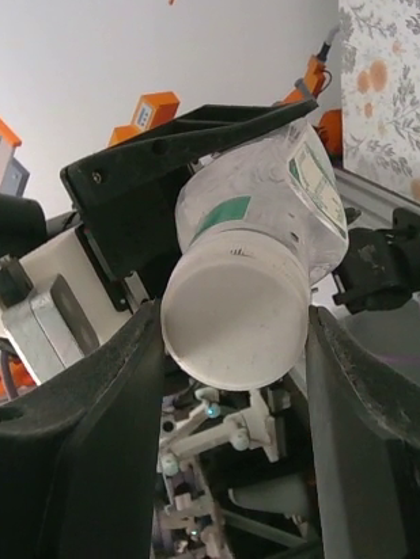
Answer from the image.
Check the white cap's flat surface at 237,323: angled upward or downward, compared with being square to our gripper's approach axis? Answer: up
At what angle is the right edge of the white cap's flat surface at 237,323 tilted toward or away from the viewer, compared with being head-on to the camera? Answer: 7° toward
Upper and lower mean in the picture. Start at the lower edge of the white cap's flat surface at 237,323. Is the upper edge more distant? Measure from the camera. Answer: no
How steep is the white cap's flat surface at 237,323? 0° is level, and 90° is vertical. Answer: 67°
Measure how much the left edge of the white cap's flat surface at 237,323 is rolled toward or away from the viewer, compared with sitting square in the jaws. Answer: 5° away
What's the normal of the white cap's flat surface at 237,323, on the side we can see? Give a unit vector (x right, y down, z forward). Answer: x=-0.15, y=0.34, z=-0.93
